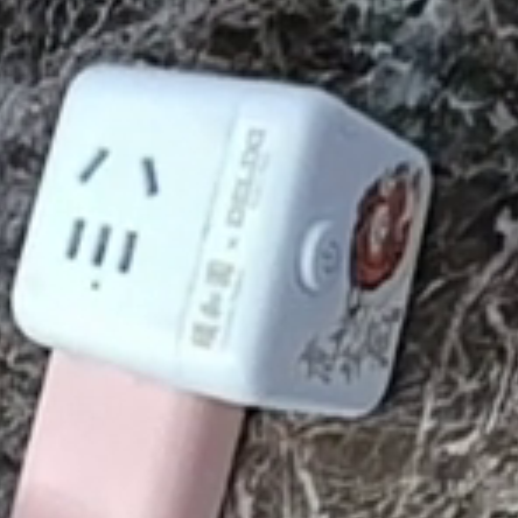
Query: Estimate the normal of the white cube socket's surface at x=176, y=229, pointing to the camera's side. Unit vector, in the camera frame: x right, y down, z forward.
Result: x=-0.51, y=-0.17, z=-0.84
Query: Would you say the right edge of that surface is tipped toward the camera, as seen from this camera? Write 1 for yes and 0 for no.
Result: 1
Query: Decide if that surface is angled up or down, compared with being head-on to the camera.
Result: Up
